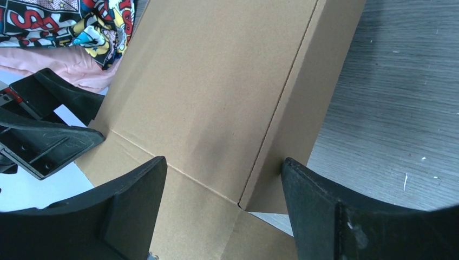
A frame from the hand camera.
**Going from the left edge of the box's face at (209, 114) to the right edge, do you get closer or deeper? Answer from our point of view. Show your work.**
Normal (right, down, forward): [-0.60, -0.26, -0.76]
Result: closer

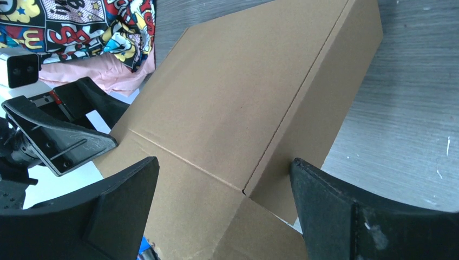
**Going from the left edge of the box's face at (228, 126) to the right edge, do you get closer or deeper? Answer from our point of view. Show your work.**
Normal (right, down, forward): [-0.56, -0.50, -0.65]
Result: closer

